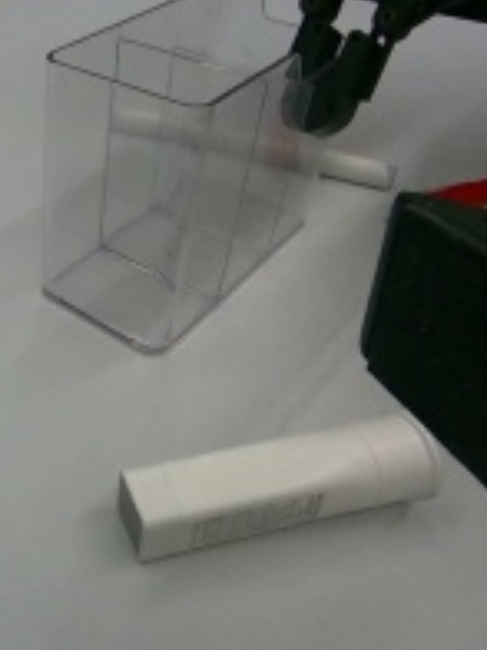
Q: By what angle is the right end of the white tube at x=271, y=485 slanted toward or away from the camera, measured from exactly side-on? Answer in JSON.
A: {"direction": "away", "degrees": 24}
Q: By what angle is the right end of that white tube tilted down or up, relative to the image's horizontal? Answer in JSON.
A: {"direction": "up", "degrees": 11}
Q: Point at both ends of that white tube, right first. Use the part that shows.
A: x=438, y=451 and x=121, y=515
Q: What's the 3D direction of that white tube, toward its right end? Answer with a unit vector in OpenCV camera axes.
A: [0.89, -0.18, 0.42]
